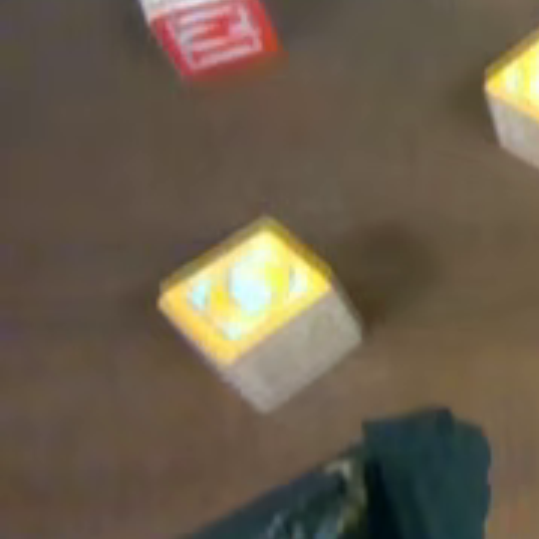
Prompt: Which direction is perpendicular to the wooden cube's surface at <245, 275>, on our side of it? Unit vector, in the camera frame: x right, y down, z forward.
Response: x=-0.30, y=-0.56, z=-0.77

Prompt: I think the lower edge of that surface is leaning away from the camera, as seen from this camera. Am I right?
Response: no

